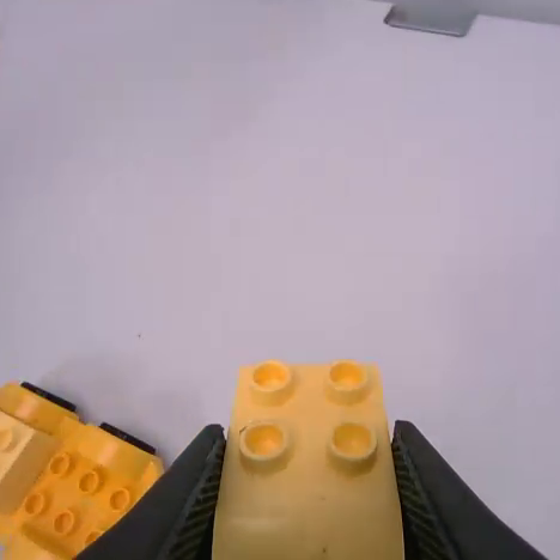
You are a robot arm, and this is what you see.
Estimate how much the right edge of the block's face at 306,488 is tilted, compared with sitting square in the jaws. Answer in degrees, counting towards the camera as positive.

-3

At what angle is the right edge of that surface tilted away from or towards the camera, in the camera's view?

2° away from the camera

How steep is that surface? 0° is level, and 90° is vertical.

18°

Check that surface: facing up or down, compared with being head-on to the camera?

up

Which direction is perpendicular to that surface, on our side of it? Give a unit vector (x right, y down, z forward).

x=-0.01, y=-0.73, z=-0.68

